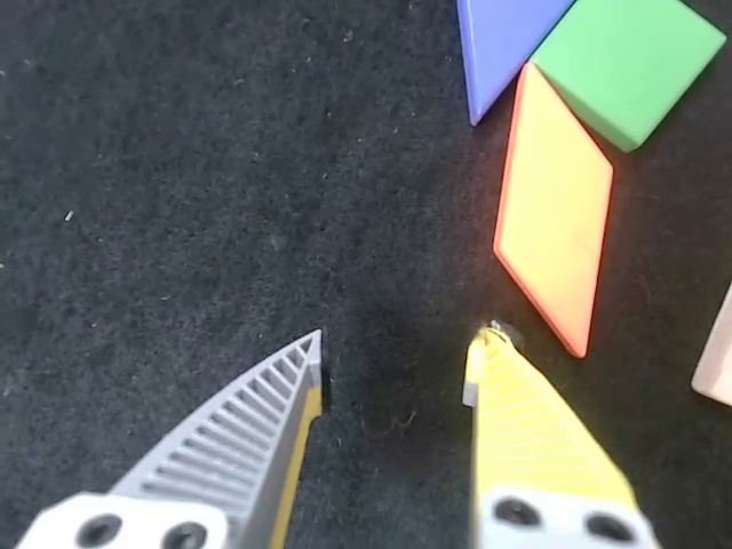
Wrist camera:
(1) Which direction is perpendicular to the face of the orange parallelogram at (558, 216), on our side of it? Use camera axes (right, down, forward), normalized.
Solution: [0.05, -0.02, -1.00]
